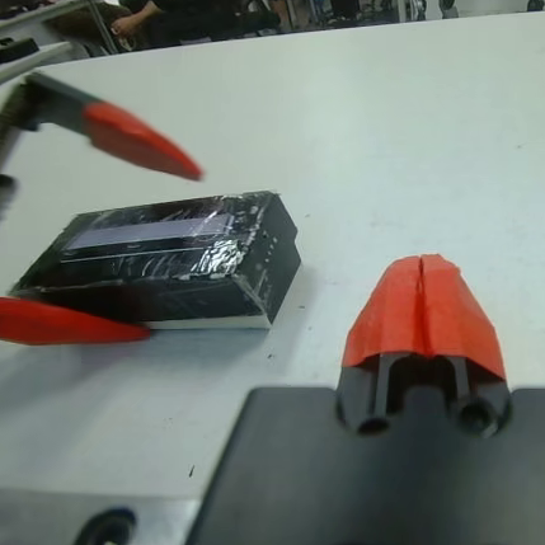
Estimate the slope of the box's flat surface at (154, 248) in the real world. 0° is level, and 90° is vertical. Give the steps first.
Normal (right, down, forward): (-0.40, -0.66, -0.64)
Up: (-0.35, -0.70, -0.62)
Result: 4°

